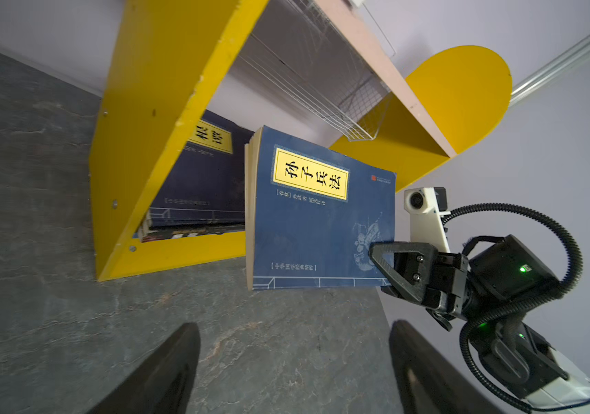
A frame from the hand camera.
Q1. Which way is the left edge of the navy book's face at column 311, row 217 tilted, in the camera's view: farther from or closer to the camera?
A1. closer

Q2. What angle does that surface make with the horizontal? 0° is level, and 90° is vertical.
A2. 28 deg

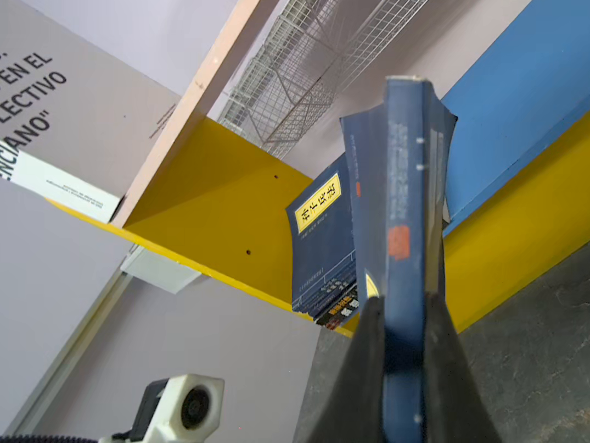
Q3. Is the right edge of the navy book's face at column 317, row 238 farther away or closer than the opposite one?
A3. closer

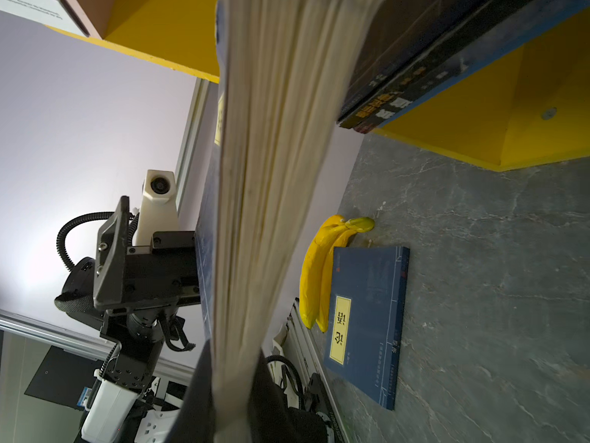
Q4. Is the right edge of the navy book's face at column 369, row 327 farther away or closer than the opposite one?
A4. closer

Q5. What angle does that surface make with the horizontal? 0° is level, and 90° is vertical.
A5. 9 deg

